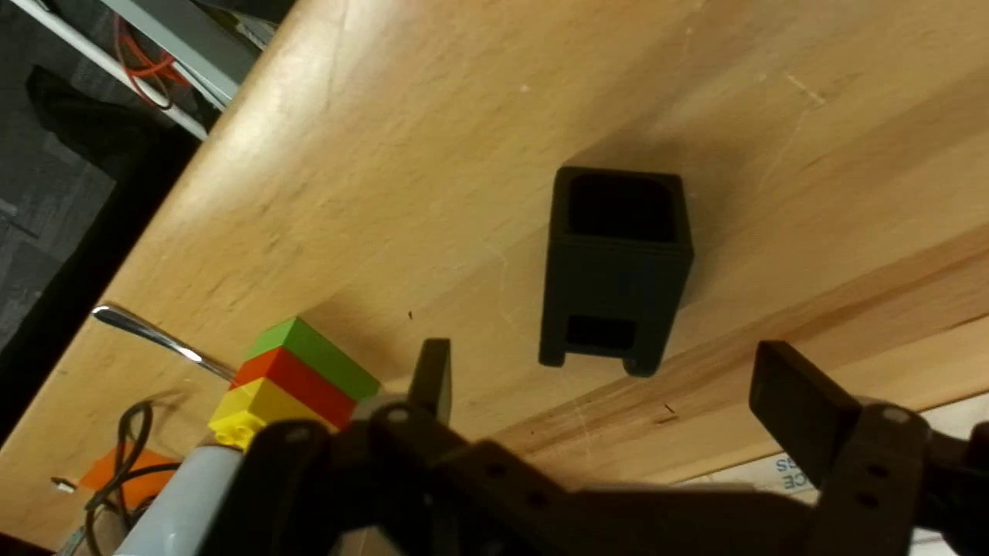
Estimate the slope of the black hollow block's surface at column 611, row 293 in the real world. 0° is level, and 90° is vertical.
1 degree
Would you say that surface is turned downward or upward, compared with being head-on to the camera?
Down
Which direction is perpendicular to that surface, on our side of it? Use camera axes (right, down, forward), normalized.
[-0.16, 0.69, -0.70]
